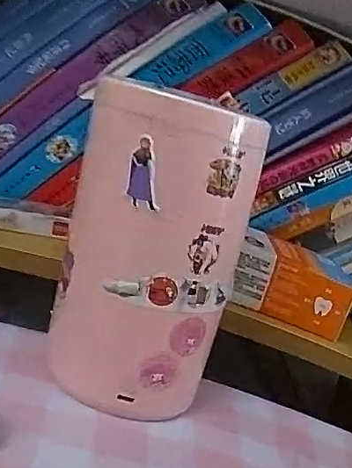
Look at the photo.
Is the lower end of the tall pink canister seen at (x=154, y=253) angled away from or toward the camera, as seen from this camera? away from the camera
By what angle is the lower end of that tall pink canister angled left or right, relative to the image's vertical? left by 13°
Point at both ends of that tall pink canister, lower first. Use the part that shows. (x=111, y=413) and (x=188, y=94)
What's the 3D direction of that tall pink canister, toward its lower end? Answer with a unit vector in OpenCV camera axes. (-0.26, 0.93, 0.24)
